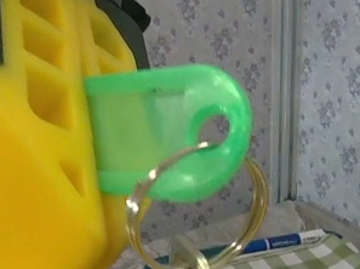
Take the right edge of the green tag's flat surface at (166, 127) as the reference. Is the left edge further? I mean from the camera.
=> yes
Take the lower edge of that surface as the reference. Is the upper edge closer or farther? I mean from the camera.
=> farther
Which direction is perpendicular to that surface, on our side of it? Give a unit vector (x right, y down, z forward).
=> x=-0.59, y=-0.21, z=-0.78
